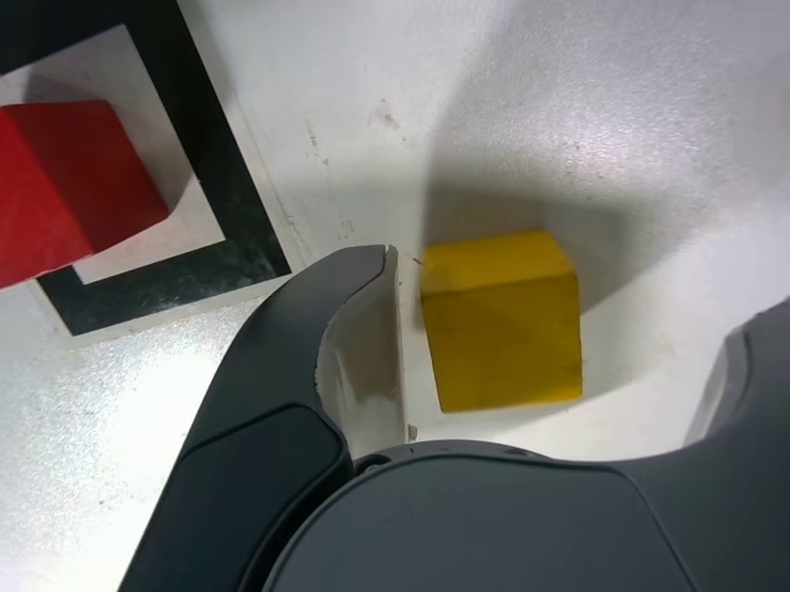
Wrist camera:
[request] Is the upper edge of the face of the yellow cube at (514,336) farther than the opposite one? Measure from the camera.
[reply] No.
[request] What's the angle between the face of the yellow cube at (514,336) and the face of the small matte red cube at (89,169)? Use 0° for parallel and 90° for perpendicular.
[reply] 86 degrees.
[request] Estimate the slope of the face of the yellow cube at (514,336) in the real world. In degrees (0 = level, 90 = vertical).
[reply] 7 degrees.
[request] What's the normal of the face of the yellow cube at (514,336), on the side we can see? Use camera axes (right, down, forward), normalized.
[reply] (-0.05, 0.29, -0.95)
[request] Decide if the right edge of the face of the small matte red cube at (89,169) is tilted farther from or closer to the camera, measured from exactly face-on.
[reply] Farther from the camera.
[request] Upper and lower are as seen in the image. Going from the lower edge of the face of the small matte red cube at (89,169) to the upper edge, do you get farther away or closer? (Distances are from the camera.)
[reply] Farther away.
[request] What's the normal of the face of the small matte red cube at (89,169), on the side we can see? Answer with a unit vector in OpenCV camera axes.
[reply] (0.94, -0.26, -0.21)
